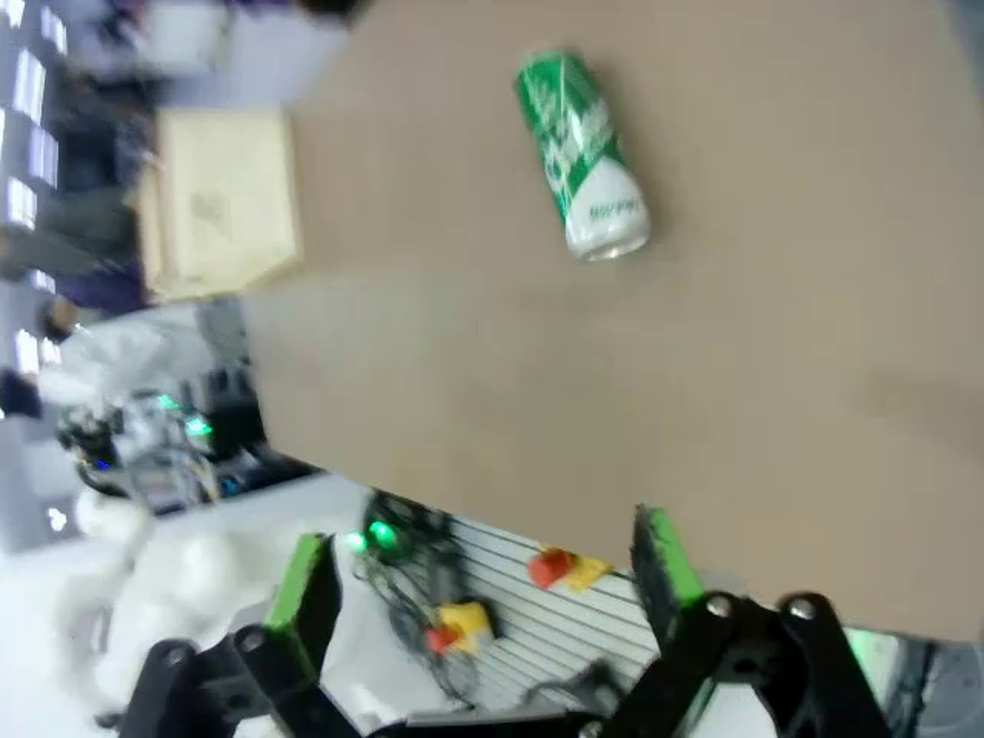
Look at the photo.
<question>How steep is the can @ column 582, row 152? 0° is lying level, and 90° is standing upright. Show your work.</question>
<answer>Ends: lower column 618, row 256; upper column 542, row 50
Axis, upper to lower (right, down, forward): x=0.27, y=0.96, z=-0.08
Up: x=-0.77, y=0.18, z=-0.62
Result: 1°</answer>
